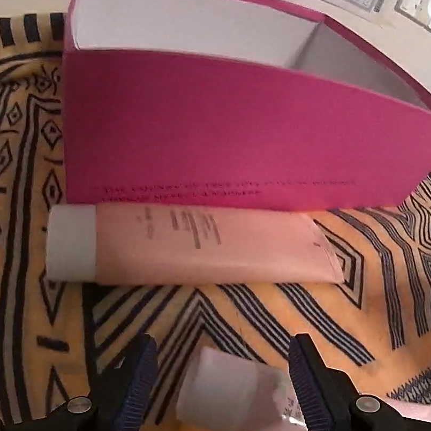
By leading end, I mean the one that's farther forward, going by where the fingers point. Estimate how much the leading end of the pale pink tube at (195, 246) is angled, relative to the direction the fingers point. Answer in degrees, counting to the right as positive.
64
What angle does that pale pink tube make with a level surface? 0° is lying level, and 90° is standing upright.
8°
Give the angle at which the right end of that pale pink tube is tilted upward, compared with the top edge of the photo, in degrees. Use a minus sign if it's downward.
-1
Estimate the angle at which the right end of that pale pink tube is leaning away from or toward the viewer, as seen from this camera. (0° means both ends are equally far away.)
29° away
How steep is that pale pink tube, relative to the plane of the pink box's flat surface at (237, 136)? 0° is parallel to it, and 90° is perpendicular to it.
4°
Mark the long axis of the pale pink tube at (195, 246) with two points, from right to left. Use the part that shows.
(344, 250) and (46, 243)
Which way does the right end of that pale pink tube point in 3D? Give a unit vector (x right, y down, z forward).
(0.89, 0.07, 0.44)
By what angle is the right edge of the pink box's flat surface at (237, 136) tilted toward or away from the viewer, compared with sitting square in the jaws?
18° away
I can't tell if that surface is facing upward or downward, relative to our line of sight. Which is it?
down
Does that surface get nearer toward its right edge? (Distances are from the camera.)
no
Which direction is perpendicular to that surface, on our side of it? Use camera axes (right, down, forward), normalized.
(0.30, 0.76, -0.58)
